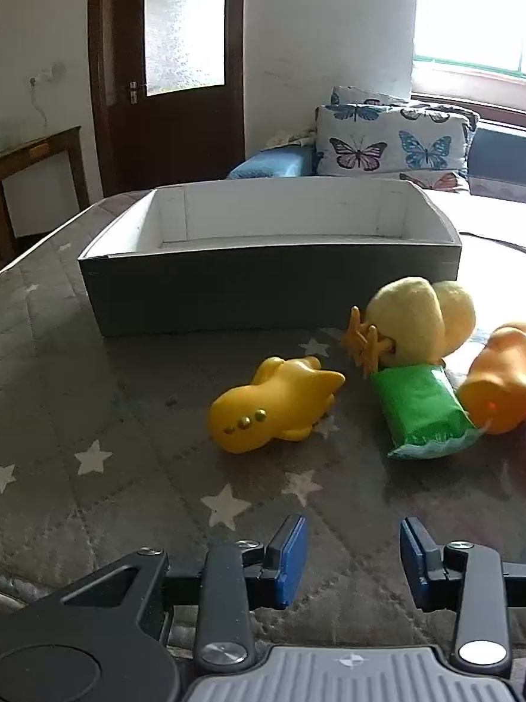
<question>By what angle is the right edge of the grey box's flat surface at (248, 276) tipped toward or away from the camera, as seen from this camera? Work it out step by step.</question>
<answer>Normal (right, down, forward): [-0.07, 0.62, -0.78]
Result: Toward the camera by 7 degrees.</answer>
